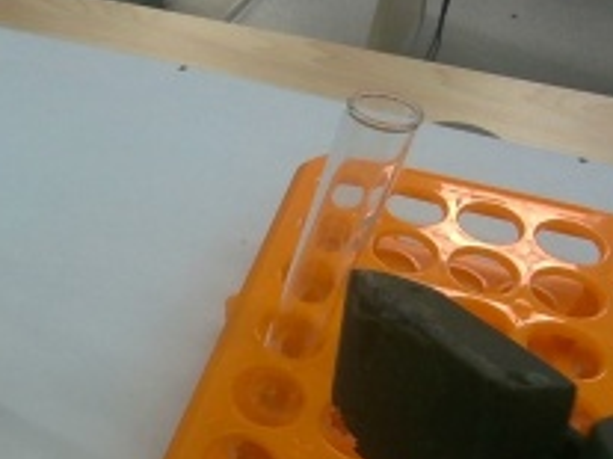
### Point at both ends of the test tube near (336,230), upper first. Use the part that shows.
(393,95) and (285,351)

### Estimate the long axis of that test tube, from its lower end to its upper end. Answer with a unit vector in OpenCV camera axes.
[0.21, -0.64, -0.74]

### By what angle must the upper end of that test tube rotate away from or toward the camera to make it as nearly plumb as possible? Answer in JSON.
{"turn": "away", "degrees": 7}

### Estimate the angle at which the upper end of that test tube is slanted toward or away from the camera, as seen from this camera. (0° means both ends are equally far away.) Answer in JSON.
{"direction": "toward", "degrees": 49}

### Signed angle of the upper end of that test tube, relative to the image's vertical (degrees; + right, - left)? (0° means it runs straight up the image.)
23

